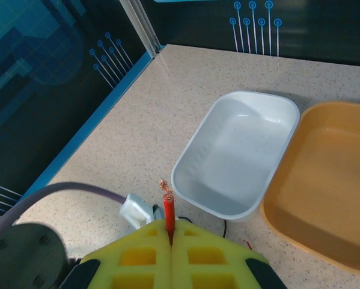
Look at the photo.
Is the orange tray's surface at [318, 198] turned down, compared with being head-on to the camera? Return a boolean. False
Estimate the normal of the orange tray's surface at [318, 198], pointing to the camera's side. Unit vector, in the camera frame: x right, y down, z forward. (-0.33, -0.52, -0.78)
